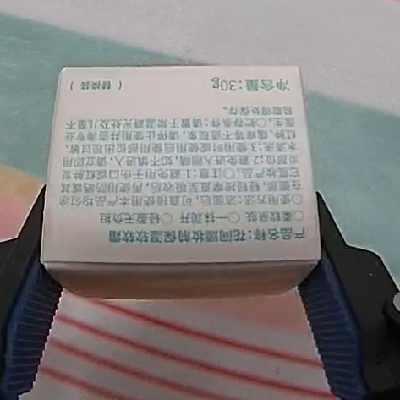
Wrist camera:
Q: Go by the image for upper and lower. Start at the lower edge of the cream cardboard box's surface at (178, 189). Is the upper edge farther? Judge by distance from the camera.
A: Yes
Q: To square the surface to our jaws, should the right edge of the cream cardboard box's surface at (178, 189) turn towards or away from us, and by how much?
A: 0 degrees
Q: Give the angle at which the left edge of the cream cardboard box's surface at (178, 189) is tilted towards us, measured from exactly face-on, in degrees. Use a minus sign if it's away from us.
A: 0
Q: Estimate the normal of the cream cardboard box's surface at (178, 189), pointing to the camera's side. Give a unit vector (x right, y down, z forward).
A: (0.04, -0.28, -0.96)
